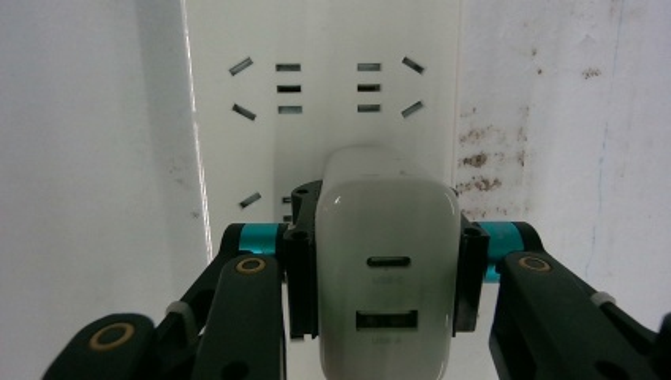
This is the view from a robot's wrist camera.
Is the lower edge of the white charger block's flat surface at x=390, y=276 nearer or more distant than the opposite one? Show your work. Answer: Normal (right, down, forward): (0.08, 0.24, -0.97)
Result: More distant
